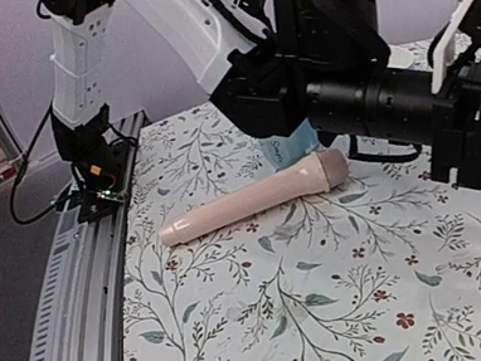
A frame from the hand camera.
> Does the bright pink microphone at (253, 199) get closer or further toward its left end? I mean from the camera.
further
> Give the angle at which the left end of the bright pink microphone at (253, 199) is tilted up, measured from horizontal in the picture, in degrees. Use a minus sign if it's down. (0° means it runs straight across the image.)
-23
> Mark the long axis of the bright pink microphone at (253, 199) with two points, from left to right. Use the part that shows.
(161, 239) and (346, 161)
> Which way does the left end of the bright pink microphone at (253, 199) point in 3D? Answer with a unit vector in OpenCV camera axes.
[-0.91, 0.38, 0.14]
